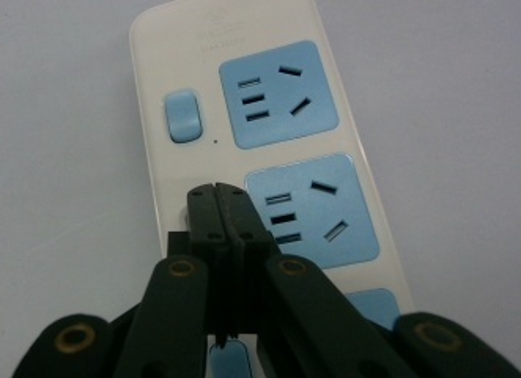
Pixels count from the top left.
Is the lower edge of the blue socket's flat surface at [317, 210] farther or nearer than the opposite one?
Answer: nearer
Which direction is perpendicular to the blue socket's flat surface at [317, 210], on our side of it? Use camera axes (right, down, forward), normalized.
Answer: [0.02, -0.21, -0.98]
